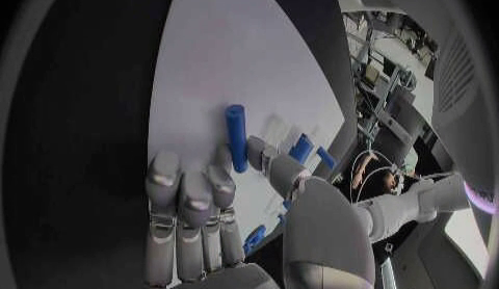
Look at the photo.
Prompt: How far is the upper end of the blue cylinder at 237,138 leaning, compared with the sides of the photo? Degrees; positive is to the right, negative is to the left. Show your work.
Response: Ends: upper 234,105; lower 240,172
Result: -5

